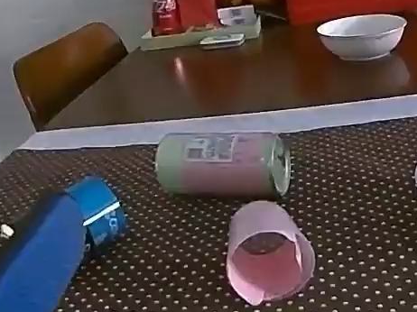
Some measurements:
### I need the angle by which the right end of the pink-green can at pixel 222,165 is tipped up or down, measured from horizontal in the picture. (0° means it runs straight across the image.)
0 degrees

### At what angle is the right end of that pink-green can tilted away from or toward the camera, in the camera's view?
toward the camera by 20 degrees

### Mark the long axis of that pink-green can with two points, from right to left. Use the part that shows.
290,165 and 155,164

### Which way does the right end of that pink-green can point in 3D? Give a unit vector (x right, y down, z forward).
x=0.93, y=0.00, z=-0.36

